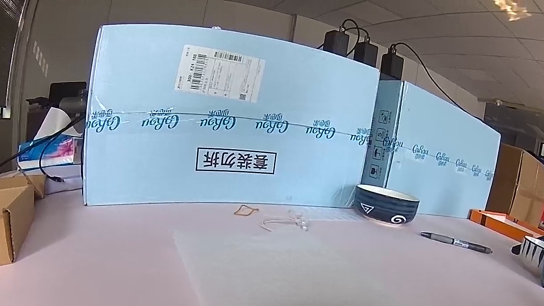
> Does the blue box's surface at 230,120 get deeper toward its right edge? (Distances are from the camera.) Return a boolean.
true
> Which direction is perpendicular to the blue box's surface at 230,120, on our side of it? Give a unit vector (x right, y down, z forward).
x=0.36, y=0.10, z=-0.93
